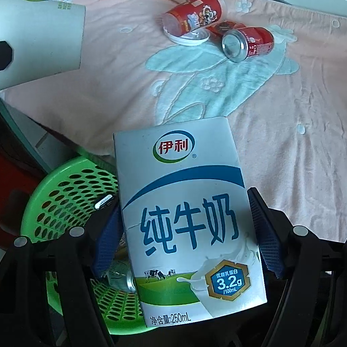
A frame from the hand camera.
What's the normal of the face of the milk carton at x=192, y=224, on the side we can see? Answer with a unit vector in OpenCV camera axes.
[0.00, -0.22, -0.98]
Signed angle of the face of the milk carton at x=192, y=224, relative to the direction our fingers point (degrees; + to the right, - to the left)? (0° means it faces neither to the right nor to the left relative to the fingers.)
4
